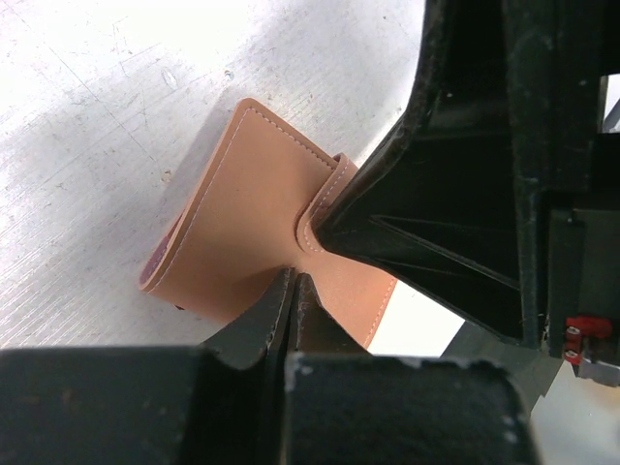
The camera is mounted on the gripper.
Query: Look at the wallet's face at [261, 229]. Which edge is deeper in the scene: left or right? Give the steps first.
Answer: Normal (right, down, forward): (0.53, 0.14, -0.84)
Result: Right
